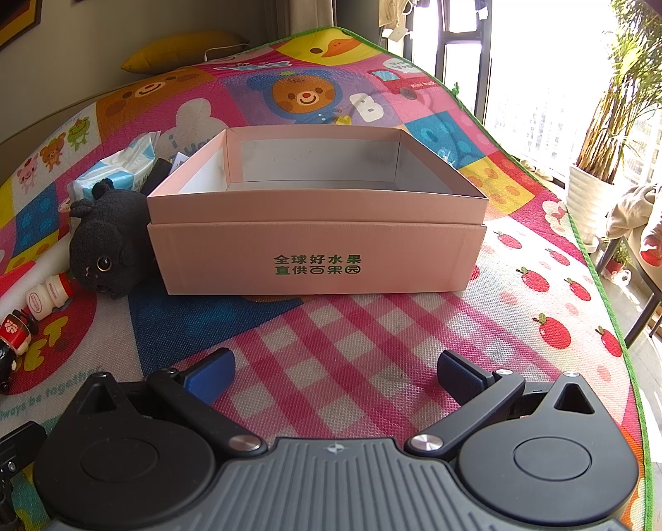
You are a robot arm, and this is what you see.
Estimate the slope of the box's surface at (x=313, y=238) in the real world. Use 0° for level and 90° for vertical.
89°.
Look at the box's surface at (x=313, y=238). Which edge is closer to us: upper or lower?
The upper edge.
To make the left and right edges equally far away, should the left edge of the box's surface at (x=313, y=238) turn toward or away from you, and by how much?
0°.
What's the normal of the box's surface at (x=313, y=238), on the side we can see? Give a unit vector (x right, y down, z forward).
x=0.04, y=0.58, z=-0.82
